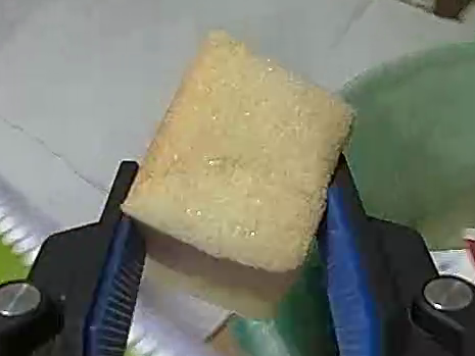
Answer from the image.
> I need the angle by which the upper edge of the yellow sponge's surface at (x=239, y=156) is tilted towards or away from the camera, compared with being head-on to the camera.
23° away from the camera.
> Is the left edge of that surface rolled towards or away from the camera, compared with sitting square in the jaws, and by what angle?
8° towards the camera.
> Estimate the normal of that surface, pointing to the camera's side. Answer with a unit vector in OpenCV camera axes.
(0.16, -0.36, -0.92)
